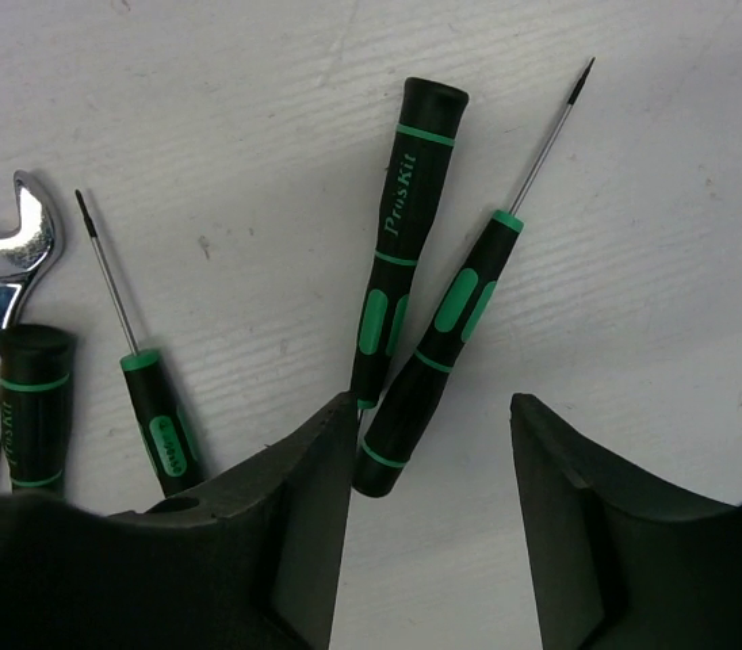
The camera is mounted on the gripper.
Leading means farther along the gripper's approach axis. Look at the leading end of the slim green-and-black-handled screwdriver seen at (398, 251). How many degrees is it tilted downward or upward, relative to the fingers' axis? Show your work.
Ends: upper (436, 83); lower (362, 408)
Axis, lower to upper (right, down, forward): x=0.20, y=-0.91, z=-0.37
Fingers: x=0.08, y=-0.74, z=0.67
Result: 63° upward

